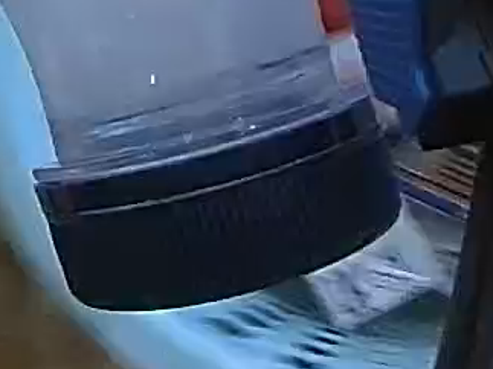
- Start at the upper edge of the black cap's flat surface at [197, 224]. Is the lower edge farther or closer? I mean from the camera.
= Farther.
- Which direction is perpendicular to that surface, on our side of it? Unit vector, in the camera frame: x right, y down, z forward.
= (-0.04, 0.36, -0.93)
